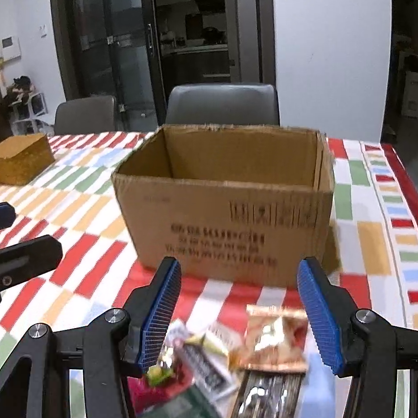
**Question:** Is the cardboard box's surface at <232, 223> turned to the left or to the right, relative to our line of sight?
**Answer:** left

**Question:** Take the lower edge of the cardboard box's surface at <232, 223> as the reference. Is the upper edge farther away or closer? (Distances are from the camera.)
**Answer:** closer

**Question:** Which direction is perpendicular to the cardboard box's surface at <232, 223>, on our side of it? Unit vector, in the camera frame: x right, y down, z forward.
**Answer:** x=-0.29, y=0.62, z=-0.73

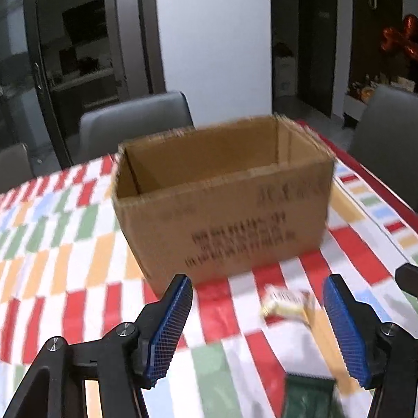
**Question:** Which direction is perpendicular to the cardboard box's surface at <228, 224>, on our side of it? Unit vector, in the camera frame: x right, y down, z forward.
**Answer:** x=0.20, y=0.60, z=-0.77

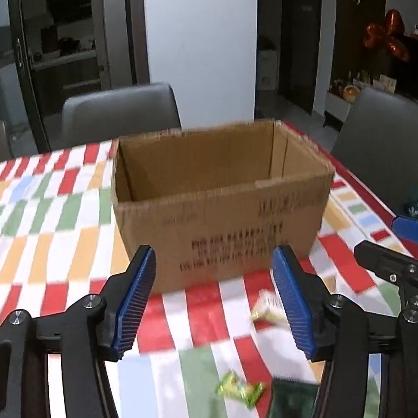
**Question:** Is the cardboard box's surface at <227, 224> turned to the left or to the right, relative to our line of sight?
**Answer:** right

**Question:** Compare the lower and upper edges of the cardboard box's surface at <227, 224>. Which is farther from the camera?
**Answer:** lower

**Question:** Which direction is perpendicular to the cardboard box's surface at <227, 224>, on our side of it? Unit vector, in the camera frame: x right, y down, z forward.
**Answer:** x=0.24, y=0.64, z=-0.73

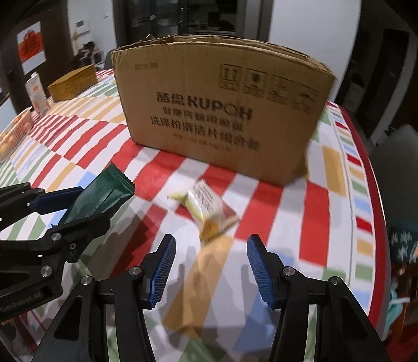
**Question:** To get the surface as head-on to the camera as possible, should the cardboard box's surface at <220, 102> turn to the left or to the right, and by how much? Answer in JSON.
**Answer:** {"turn": "right", "degrees": 21}

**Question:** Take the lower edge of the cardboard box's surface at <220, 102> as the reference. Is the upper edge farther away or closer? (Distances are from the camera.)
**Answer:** closer

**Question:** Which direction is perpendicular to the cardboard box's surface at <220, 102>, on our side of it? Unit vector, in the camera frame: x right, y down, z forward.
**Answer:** x=-0.37, y=0.74, z=-0.56

